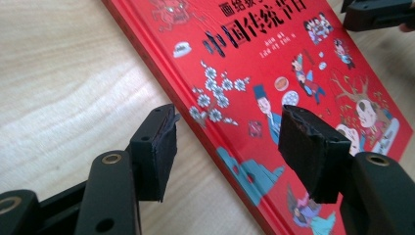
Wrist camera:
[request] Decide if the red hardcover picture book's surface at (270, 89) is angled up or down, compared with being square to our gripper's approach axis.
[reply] up
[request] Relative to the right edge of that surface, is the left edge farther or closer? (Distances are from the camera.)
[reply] closer
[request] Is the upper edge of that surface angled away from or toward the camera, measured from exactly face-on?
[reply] away from the camera
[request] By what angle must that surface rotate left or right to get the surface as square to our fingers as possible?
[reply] turn it left by 27 deg
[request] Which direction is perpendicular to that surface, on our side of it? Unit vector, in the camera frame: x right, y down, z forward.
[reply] (0.39, -0.24, -0.89)
